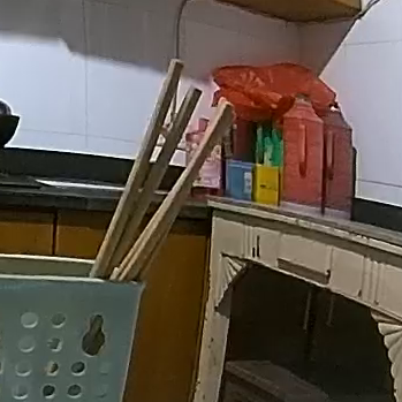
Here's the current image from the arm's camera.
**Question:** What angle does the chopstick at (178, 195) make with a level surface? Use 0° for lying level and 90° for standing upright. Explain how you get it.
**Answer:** Ends: lower (123, 283); upper (229, 106)
Axis, upper to lower (right, down, forward): x=-0.56, y=0.83, z=0.01
Up: x=0.12, y=-0.99, z=-0.01
Result: 63 degrees.

